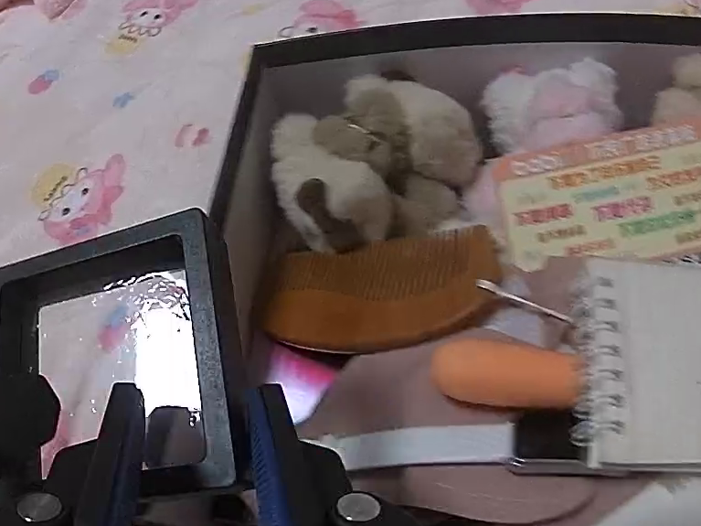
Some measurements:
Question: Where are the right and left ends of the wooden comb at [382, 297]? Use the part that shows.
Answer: [502, 275] and [260, 316]

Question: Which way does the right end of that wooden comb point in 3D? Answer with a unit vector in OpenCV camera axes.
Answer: (0.83, -0.18, -0.54)

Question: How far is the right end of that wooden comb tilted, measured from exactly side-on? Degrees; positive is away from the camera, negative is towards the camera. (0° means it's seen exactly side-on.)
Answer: -31

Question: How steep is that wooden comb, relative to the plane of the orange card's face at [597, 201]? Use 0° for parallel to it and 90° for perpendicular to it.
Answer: 20°

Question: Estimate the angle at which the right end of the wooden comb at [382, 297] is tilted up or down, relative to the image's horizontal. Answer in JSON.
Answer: {"direction": "up", "degrees": 10}

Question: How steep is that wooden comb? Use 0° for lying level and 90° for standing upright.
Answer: 24°

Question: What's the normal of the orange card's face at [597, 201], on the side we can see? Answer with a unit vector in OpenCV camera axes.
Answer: (-0.23, -0.16, -0.96)

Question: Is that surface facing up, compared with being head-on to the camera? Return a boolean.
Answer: true

